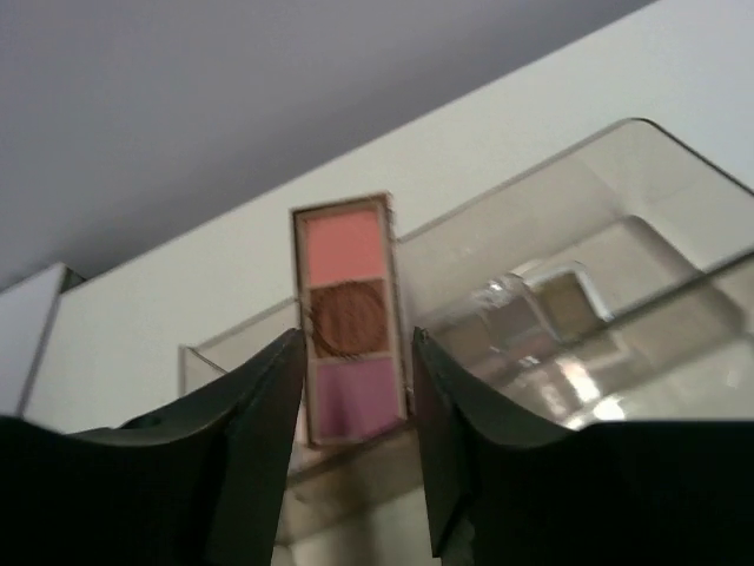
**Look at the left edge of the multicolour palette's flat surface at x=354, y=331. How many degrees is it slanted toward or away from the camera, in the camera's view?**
away by 18 degrees

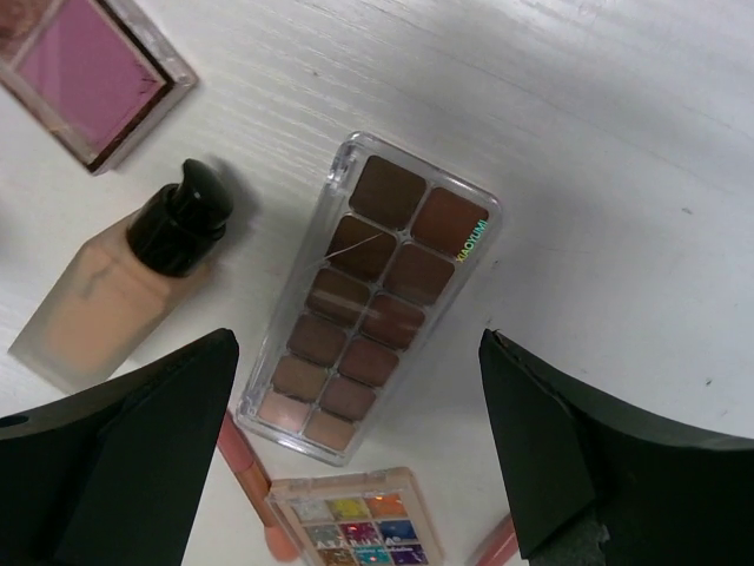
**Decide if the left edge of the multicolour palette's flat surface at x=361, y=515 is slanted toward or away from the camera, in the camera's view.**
away

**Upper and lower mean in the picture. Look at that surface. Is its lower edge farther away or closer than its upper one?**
farther away

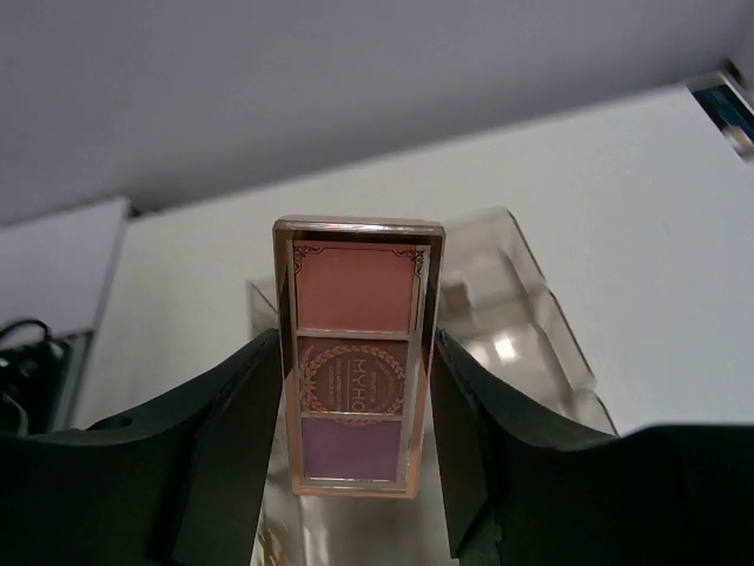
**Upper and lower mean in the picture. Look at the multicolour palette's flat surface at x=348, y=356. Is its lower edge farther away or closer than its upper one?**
farther away

